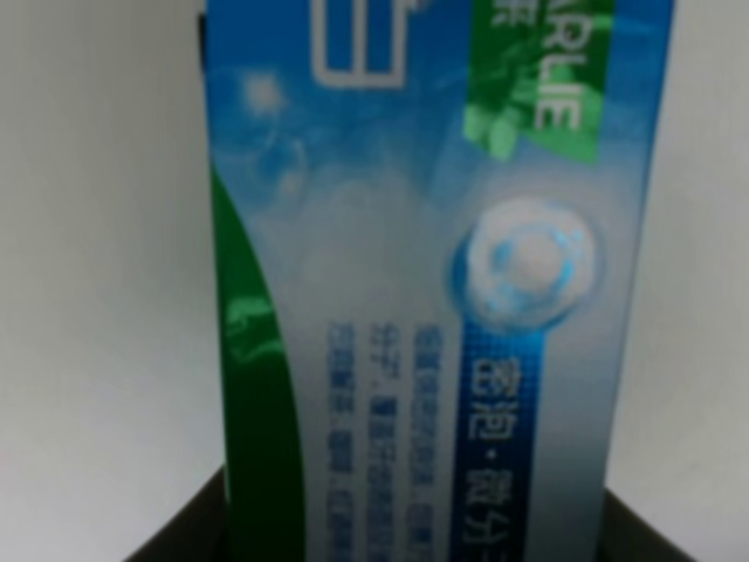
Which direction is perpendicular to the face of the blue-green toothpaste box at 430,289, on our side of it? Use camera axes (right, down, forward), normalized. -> [-0.03, 0.28, -0.96]
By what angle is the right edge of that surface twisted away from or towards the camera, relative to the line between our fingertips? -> Towards by 1 degree.
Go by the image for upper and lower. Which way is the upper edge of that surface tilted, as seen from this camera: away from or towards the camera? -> Towards.
